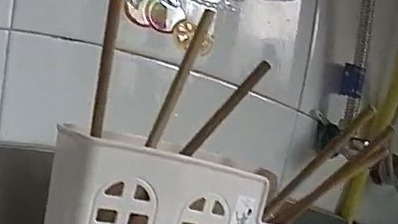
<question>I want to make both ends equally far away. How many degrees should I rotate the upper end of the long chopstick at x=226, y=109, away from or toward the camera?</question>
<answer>Turn it 10 deg toward the camera</answer>
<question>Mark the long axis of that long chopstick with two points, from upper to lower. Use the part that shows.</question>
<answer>x=268, y=62 and x=183, y=156</answer>
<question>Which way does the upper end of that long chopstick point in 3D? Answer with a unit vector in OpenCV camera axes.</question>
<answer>[0.65, -0.75, 0.12]</answer>
